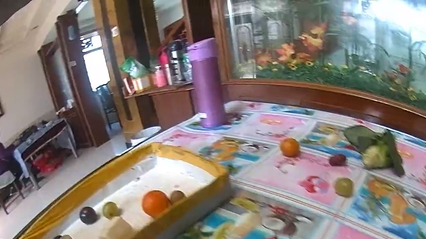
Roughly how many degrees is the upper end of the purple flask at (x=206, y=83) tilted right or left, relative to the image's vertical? left by 11°
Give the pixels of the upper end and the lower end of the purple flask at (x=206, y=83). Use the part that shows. (x=199, y=40) and (x=215, y=127)
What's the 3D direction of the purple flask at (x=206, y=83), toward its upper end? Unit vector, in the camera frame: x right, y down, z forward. [-0.18, -0.95, -0.25]
